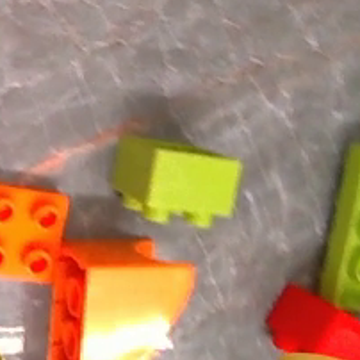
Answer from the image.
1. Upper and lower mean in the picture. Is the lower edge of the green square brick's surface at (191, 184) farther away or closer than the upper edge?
farther away
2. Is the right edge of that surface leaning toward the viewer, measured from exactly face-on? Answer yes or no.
no
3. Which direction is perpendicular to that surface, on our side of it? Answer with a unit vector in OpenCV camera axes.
x=0.46, y=0.22, z=-0.86
